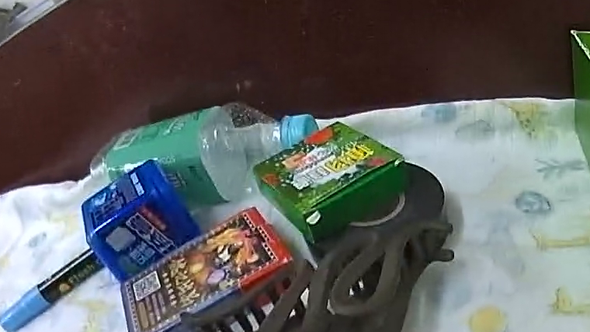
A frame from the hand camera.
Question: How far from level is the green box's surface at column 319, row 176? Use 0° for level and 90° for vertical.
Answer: 0°

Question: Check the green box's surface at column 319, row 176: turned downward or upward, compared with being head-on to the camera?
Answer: Up

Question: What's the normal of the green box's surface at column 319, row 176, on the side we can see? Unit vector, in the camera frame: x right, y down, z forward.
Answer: (-0.31, -0.81, -0.49)

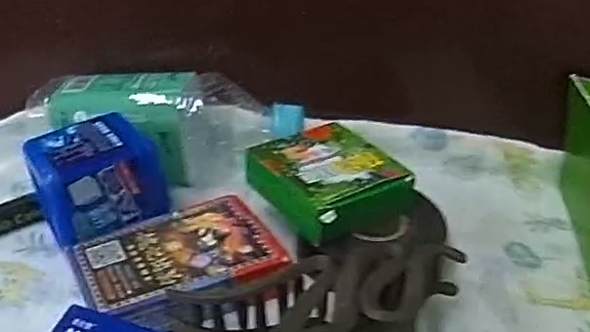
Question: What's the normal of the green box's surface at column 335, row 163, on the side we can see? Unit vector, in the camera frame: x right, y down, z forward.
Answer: (-0.01, -0.88, -0.48)

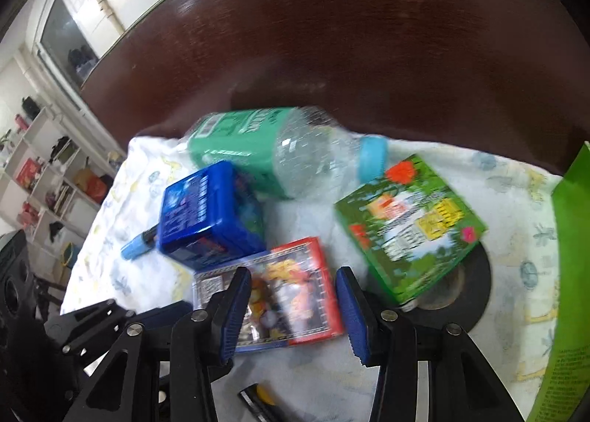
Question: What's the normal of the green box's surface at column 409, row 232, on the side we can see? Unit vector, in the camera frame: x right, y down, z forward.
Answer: (-0.28, -0.48, -0.83)

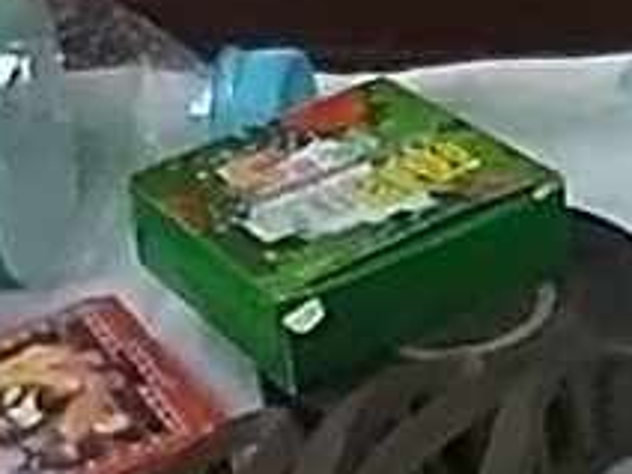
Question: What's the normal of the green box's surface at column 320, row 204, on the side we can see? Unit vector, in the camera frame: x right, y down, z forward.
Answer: (-0.15, -0.86, -0.49)

